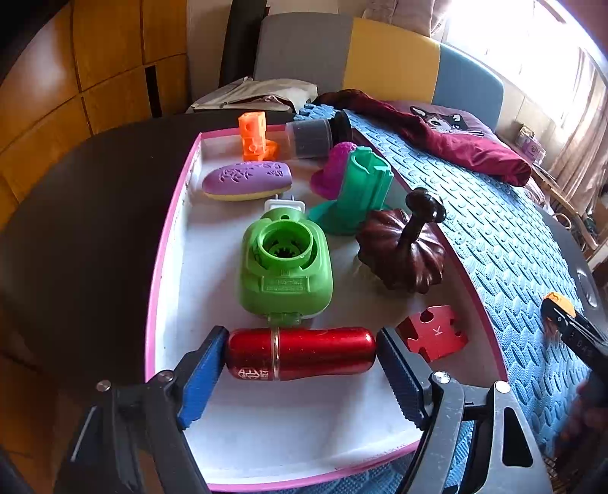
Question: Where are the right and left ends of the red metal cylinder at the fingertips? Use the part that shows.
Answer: x=375, y=349 and x=225, y=353

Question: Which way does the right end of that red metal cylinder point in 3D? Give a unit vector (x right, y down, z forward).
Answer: [0.99, 0.02, 0.11]

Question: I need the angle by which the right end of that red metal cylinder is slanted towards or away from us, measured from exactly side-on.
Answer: 6 deg away from us

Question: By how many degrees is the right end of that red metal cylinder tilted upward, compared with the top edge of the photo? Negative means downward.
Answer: 1

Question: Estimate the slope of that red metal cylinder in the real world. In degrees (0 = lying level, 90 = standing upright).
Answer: 0 deg

